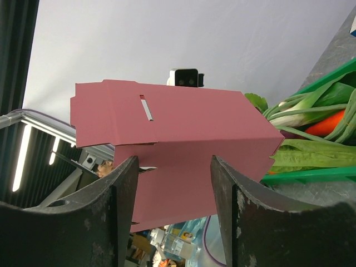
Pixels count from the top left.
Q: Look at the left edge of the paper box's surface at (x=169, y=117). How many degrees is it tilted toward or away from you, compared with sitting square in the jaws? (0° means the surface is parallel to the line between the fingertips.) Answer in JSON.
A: {"direction": "toward", "degrees": 14}
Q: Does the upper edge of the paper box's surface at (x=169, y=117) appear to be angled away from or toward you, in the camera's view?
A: Away
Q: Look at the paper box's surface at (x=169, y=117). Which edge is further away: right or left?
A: Right
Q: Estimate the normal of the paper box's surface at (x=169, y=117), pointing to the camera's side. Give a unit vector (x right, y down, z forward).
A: (0.25, -0.76, -0.60)
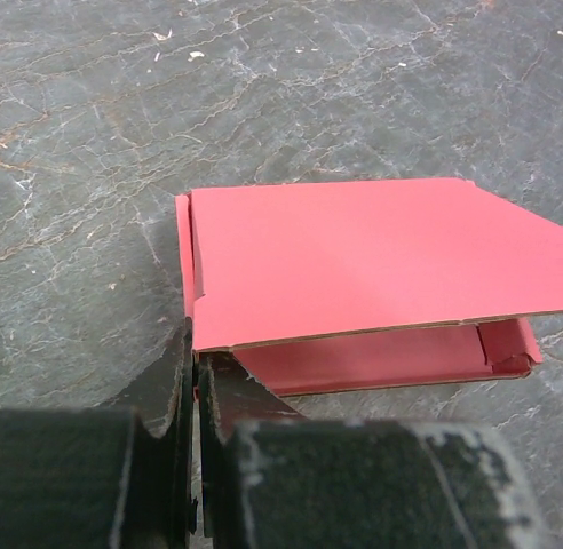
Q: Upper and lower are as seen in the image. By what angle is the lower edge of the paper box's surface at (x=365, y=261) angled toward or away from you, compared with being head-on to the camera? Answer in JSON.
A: {"direction": "toward", "degrees": 62}
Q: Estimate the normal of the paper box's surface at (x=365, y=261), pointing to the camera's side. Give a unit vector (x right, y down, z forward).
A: (0.04, -0.87, -0.50)
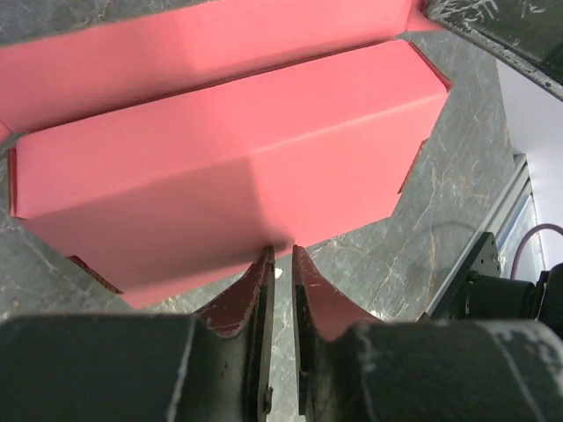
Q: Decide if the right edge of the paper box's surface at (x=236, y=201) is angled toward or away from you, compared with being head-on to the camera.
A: Away
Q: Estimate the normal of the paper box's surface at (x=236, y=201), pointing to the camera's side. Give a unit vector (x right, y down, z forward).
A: (0.36, 0.79, -0.50)
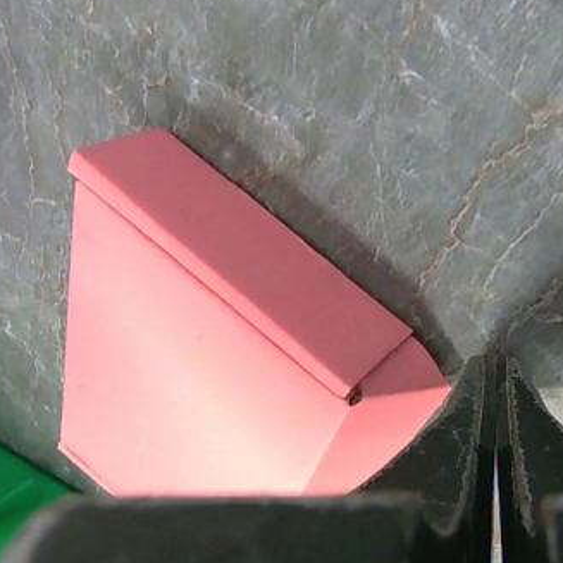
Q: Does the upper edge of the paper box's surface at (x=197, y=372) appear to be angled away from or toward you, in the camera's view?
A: Toward
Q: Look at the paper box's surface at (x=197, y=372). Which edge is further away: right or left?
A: Left
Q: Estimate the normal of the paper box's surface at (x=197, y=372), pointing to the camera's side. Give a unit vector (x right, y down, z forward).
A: (-0.68, 0.43, -0.60)
